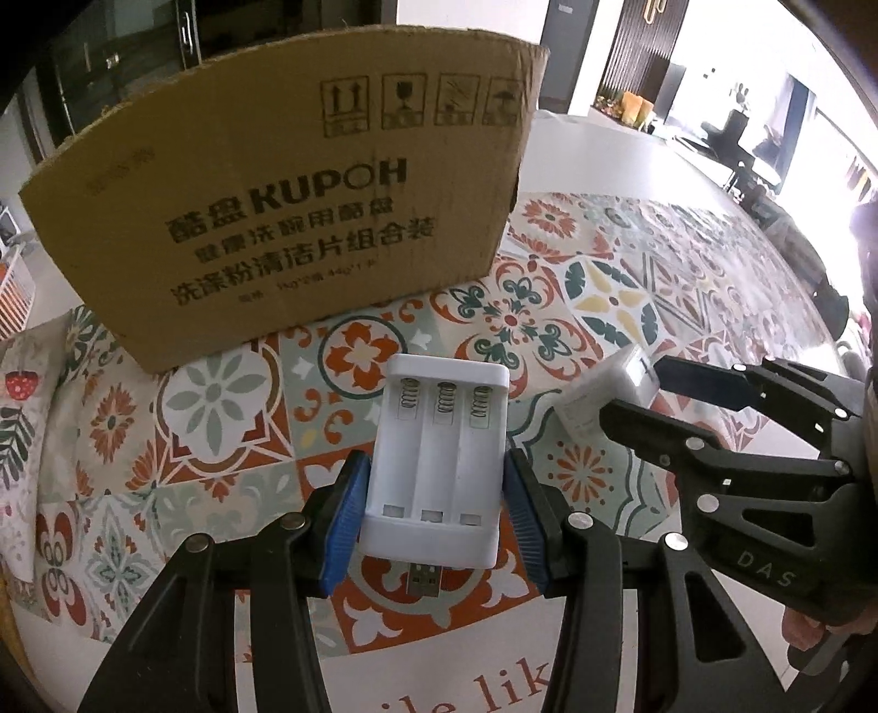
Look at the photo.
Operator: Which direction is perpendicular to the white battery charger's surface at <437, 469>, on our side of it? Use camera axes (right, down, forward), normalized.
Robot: (0.00, -0.46, -0.89)
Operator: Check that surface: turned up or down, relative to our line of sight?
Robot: Up.
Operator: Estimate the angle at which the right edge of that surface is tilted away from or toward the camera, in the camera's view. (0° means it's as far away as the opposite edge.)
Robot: 0 degrees.
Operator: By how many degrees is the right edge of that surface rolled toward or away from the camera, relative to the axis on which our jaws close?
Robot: 1 degree toward.
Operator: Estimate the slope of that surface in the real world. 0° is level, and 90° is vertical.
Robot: 6 degrees.
